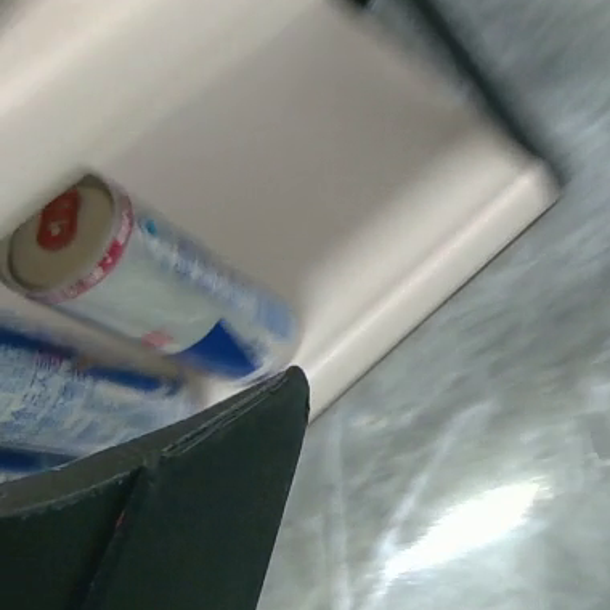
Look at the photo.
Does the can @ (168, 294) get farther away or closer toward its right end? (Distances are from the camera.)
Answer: Farther away
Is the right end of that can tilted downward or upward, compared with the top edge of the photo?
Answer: Down
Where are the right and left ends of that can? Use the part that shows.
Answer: (290, 357) and (23, 219)
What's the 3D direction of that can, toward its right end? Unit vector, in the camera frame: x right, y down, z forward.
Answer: (0.52, 0.36, 0.78)
